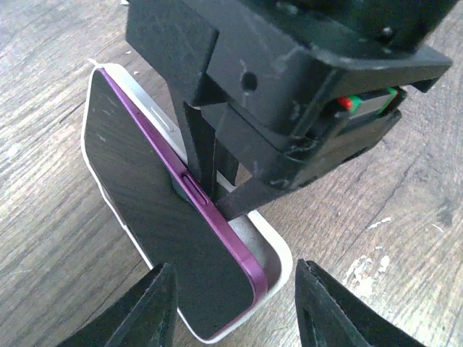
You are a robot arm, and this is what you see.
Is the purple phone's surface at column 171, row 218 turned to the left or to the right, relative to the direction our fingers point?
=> To the left.
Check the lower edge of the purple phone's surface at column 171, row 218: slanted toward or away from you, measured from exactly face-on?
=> Away from me.
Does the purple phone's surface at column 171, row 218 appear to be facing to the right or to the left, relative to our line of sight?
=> To the left.
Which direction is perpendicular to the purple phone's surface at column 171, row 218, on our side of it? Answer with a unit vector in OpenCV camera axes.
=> x=-0.69, y=0.24, z=-0.68
